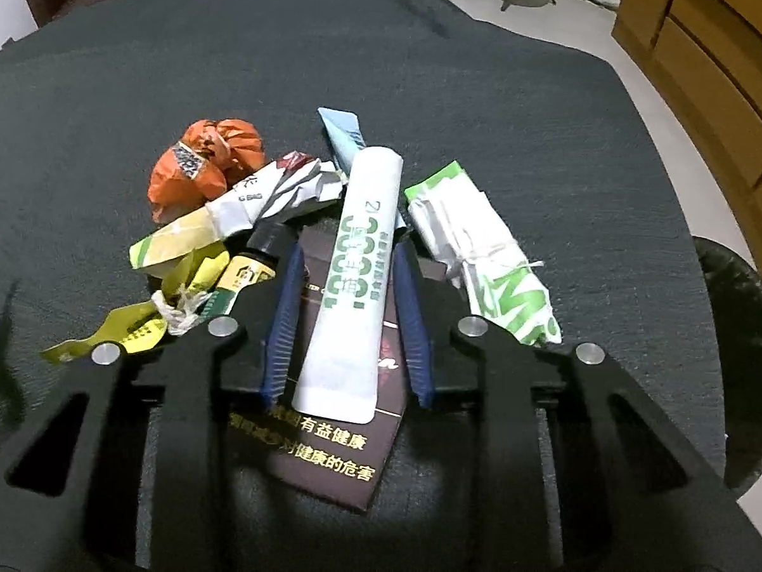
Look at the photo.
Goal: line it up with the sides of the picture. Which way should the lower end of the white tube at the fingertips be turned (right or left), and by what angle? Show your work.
Ends: lower 332,419; upper 379,146
Result: Turn it right by 10°
